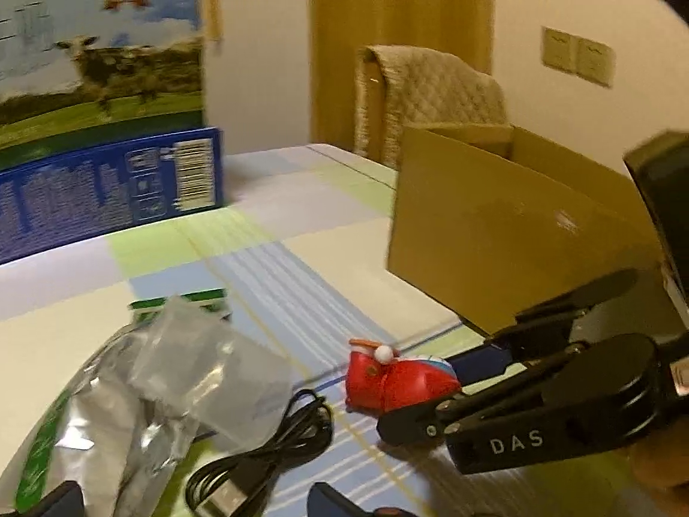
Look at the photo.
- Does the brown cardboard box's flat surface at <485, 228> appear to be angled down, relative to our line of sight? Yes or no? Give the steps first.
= Normal (right, down, forward): [-0.72, 0.27, -0.64]
Result: yes
